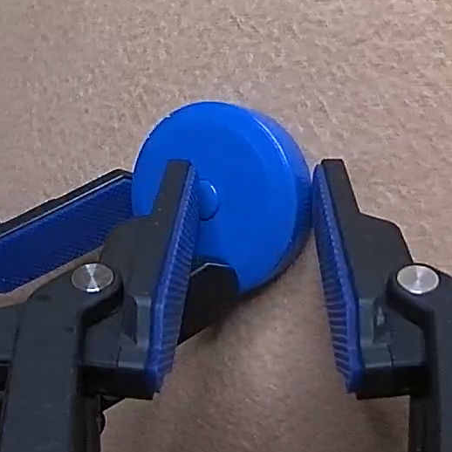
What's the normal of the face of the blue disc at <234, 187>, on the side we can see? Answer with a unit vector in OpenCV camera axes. x=-0.48, y=0.10, z=-0.87
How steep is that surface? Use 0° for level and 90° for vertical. 3°
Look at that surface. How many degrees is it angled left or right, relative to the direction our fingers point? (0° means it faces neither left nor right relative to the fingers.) Left by 29°
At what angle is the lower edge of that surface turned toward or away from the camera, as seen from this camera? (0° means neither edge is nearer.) Away by 2°
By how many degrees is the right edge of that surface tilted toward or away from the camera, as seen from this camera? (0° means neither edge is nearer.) Toward by 28°
